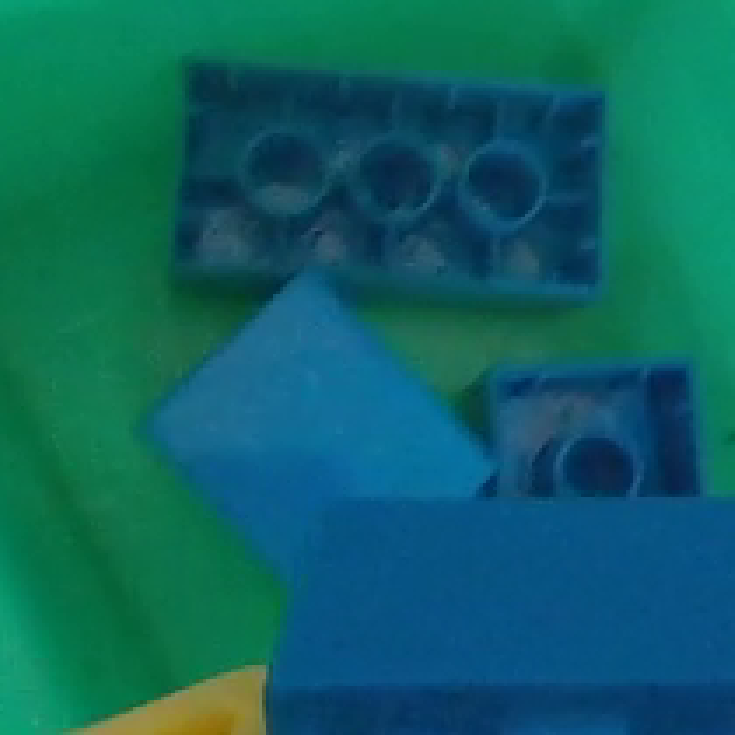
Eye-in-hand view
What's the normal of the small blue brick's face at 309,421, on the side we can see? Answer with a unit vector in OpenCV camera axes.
(0.11, -0.09, -0.99)

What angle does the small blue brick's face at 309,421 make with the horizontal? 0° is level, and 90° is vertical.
2 deg

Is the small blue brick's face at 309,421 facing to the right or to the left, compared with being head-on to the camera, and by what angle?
right by 4 deg

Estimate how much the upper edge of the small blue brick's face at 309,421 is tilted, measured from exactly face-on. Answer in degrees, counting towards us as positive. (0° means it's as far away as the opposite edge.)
-3

